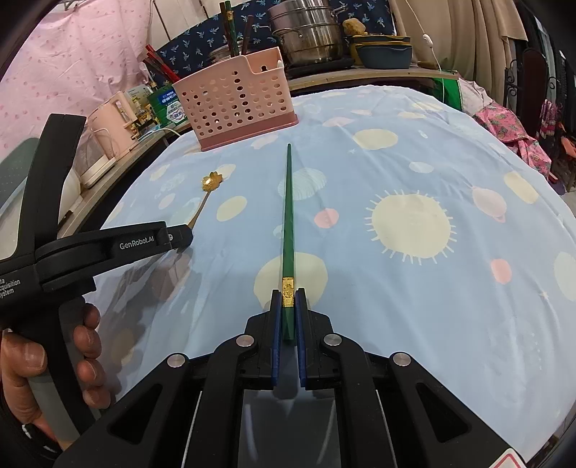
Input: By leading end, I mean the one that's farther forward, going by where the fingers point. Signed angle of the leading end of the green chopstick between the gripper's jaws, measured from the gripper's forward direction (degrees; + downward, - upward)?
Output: -32
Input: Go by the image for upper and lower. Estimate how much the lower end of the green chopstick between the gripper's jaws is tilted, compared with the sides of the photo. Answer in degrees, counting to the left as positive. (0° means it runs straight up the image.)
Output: 1
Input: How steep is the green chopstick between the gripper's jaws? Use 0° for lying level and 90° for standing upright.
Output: 2 degrees
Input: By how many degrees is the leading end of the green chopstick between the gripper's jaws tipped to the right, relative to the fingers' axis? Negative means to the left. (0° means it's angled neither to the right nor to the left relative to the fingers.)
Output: 0
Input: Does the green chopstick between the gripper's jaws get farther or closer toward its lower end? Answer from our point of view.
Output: Closer
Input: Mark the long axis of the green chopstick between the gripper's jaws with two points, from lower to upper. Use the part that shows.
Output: (287, 342) and (289, 144)
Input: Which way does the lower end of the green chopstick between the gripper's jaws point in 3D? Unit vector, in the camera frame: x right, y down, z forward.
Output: x=-0.01, y=0.70, z=-0.71
